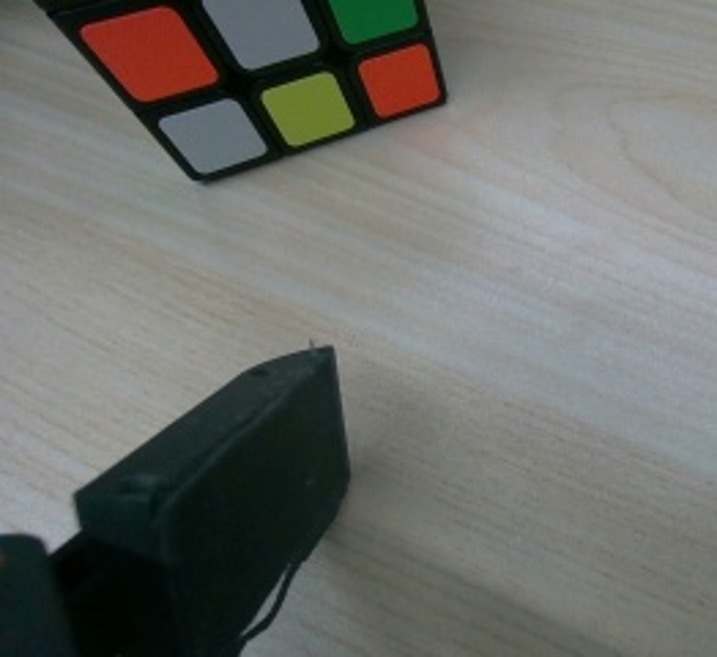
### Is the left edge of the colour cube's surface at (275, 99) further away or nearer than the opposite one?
nearer

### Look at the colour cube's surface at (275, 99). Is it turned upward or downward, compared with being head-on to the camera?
downward

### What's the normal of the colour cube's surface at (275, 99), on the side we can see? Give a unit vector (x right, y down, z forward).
[0.26, 0.80, -0.55]

